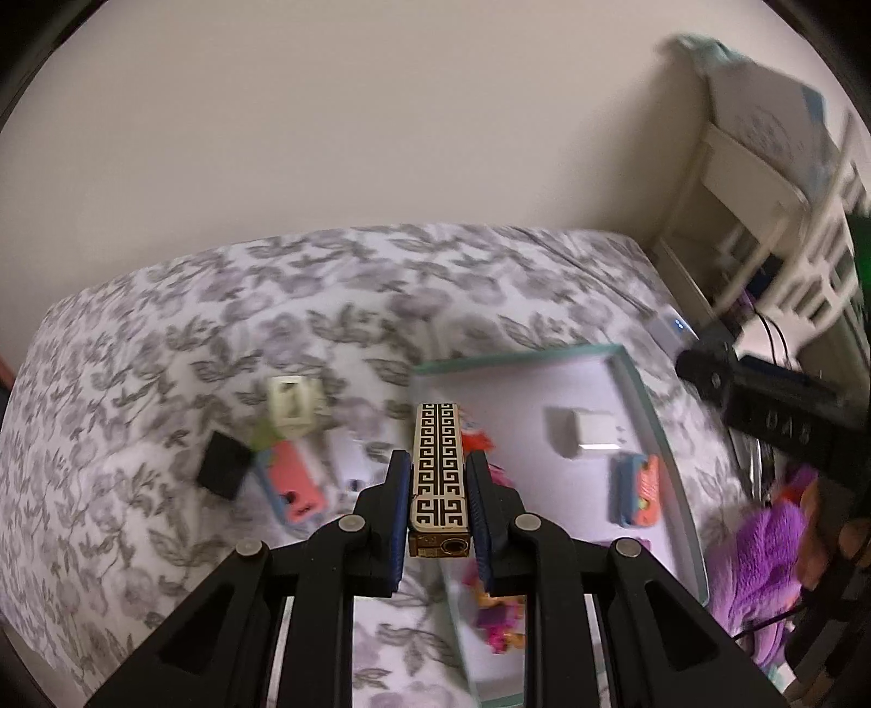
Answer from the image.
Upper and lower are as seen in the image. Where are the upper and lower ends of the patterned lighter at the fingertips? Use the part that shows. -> (x=436, y=402) and (x=441, y=558)
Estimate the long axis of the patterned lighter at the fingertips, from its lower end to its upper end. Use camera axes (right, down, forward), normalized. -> x=-0.02, y=-0.41, z=0.91
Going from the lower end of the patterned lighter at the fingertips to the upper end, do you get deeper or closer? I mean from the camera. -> Deeper
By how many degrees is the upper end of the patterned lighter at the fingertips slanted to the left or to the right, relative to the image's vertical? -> To the left by 2°
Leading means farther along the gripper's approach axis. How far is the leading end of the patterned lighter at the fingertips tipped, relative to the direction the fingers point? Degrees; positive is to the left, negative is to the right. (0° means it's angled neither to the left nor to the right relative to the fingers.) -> 0
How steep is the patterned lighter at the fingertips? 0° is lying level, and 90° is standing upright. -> 31°
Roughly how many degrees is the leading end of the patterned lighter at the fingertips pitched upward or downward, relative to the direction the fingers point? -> Upward by 12°
